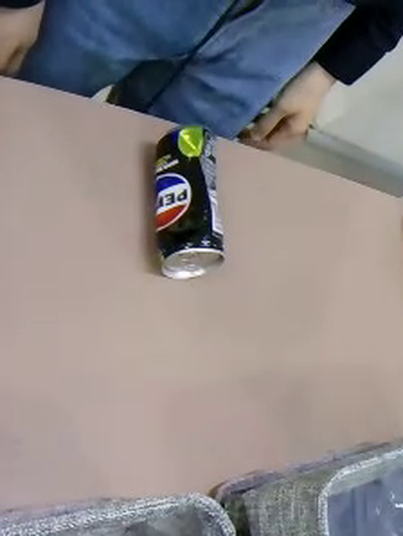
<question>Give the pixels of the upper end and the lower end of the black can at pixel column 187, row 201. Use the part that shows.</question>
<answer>column 187, row 125 and column 191, row 277</answer>
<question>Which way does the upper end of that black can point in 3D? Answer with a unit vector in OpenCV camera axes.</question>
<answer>[-0.10, -0.95, 0.30]</answer>
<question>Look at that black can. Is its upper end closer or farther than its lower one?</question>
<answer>Farther.</answer>
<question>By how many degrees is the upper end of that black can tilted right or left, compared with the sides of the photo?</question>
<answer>2 deg left.</answer>
